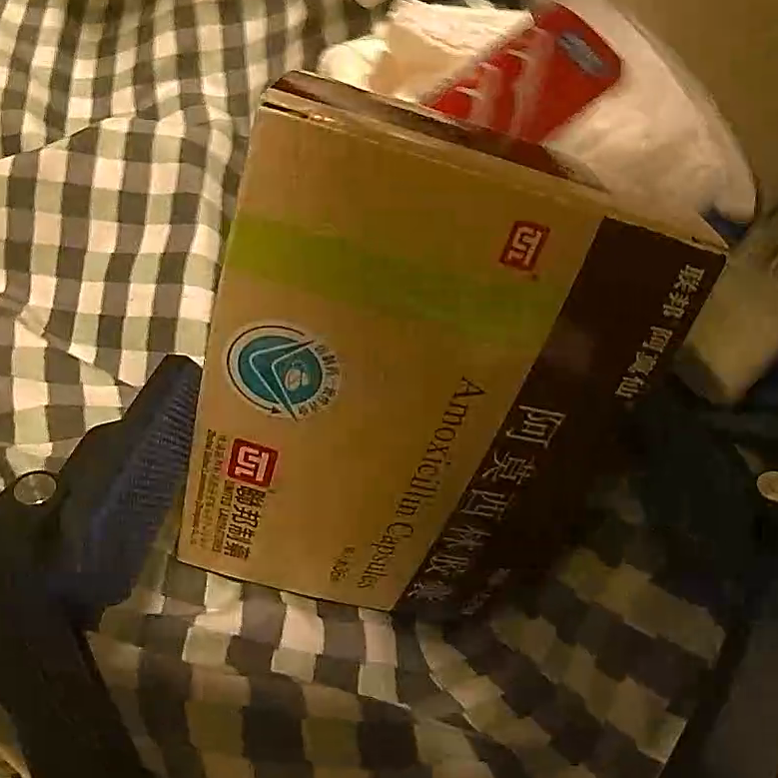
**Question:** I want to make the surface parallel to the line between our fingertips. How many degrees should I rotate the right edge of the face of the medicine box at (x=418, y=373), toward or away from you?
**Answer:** turn it 1 degree toward me

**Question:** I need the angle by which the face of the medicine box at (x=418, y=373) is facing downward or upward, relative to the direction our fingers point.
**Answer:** 5 degrees down

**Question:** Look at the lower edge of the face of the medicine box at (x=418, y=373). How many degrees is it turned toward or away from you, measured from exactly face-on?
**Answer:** 36 degrees away

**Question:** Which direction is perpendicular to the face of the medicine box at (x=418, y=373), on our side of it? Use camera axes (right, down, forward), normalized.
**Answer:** (0.00, 0.61, -0.79)

